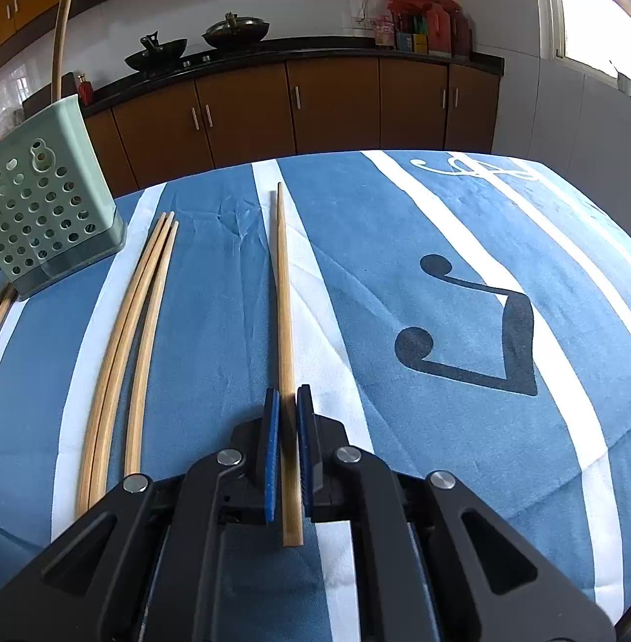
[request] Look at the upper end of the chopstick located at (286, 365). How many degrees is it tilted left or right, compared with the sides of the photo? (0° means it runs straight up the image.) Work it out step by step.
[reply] Ends: upper (279, 182); lower (293, 546)
Result: Left by 2 deg.
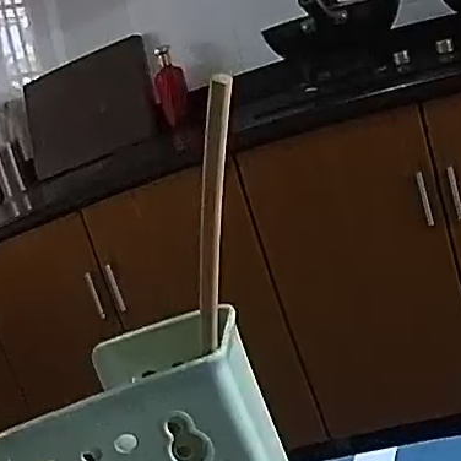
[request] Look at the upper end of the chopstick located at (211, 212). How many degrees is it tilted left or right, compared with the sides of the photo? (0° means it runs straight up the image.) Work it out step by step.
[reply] Ends: upper (222, 74); lower (210, 351)
Result: Right by 2 deg.
